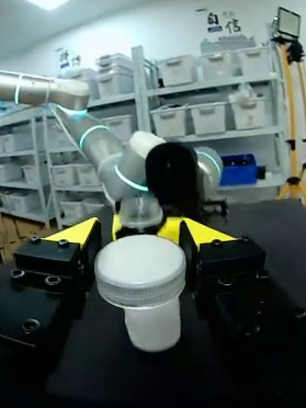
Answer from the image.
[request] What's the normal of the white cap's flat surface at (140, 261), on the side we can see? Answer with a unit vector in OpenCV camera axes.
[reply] x=-0.03, y=-0.85, z=-0.52
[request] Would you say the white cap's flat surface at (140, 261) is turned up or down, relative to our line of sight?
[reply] up
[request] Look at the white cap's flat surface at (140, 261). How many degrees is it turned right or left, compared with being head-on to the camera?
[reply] left by 4 deg
